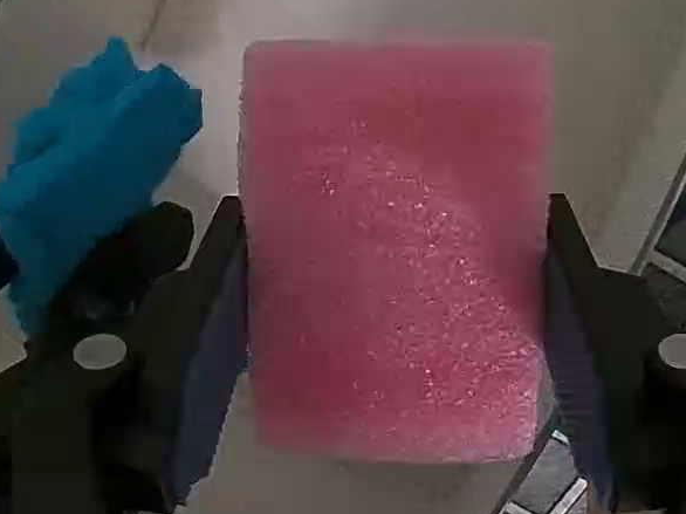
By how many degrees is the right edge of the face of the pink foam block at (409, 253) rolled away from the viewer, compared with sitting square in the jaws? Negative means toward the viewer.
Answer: -2
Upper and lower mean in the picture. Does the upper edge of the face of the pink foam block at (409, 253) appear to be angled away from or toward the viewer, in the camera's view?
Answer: toward
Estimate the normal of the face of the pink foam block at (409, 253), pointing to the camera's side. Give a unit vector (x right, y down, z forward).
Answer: (-0.10, 0.30, -0.95)
